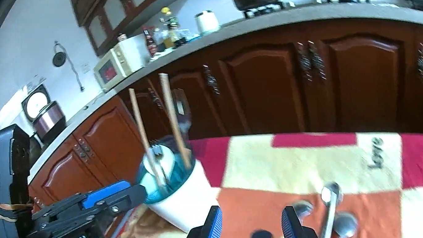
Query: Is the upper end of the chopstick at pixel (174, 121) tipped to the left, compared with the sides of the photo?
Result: yes
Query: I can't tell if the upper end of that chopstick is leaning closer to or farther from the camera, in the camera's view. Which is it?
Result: closer
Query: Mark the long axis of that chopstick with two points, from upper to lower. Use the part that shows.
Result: (162, 72) and (188, 169)
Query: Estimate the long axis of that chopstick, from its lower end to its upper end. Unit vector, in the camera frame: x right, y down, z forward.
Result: x=-0.17, y=-0.90, z=-0.40
